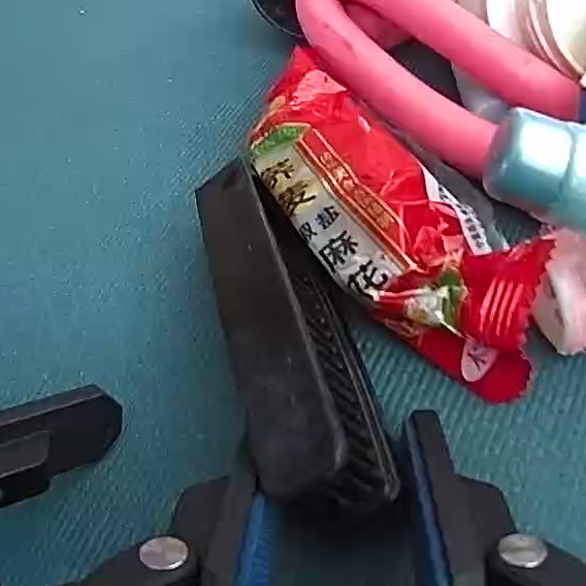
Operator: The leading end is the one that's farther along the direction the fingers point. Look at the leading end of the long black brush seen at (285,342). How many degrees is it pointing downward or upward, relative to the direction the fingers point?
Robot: 28 degrees upward
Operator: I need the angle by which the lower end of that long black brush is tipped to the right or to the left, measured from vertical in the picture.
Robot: 19 degrees to the right
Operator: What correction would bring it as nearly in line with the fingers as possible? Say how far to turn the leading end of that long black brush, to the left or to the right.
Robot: turn it 20 degrees to the right
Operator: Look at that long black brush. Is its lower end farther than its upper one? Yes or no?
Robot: no
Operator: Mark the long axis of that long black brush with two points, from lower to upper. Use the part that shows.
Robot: (348,522) and (227,161)
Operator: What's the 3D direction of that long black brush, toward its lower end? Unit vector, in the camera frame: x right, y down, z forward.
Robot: (0.25, 0.68, -0.69)
